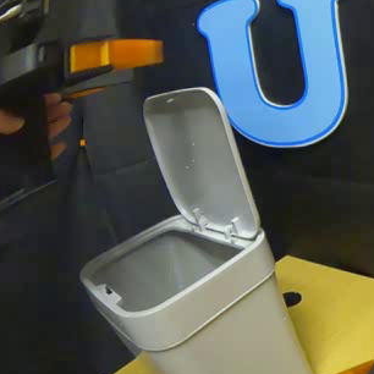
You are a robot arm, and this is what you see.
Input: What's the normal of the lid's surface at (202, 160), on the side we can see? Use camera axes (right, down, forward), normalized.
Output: (-0.79, 0.43, -0.44)
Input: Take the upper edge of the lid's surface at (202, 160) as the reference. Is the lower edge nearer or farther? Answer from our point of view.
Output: farther
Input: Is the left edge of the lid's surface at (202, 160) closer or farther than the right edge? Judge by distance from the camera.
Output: farther
